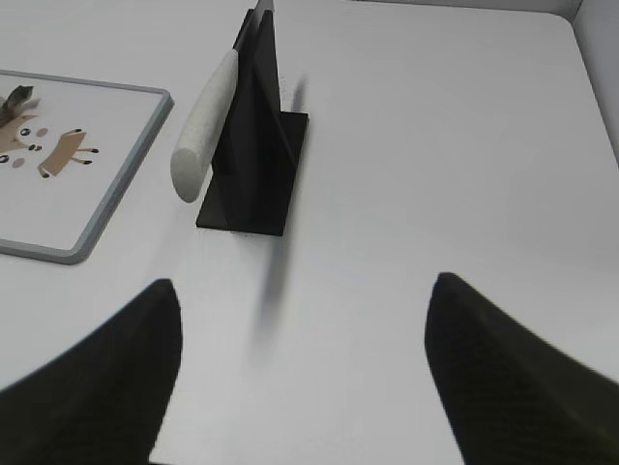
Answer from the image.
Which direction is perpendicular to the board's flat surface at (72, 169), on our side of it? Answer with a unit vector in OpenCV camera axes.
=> (-0.03, -0.57, -0.82)
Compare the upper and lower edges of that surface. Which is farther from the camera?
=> upper
